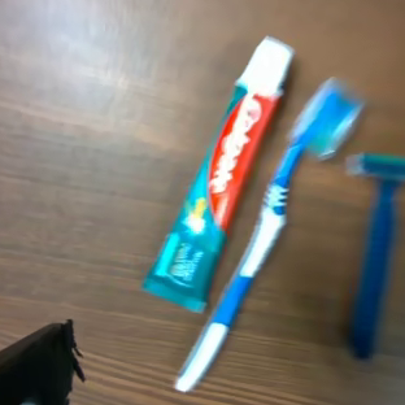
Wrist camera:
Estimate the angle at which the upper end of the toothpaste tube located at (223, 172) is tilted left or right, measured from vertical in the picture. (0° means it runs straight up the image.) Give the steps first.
Ends: upper (277, 40); lower (170, 303)
Result: 22 degrees right
